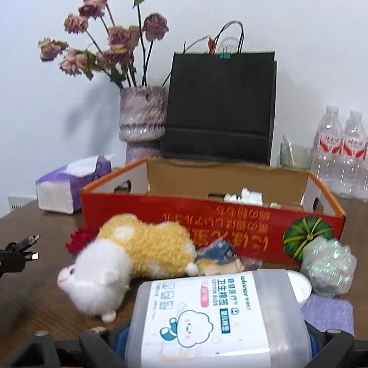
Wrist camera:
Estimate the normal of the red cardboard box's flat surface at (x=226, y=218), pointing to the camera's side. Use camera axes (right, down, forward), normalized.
x=-0.26, y=0.30, z=-0.92
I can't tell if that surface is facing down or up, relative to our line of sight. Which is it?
Down
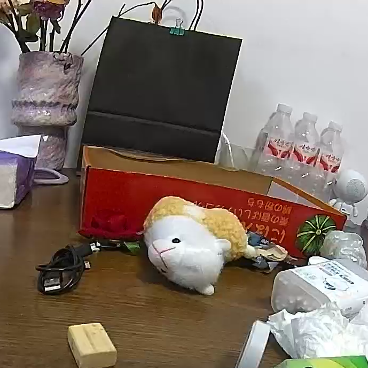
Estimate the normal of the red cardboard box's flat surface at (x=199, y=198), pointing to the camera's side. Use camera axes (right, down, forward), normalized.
x=0.23, y=0.26, z=-0.94
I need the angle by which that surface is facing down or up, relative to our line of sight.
Down by 18 degrees
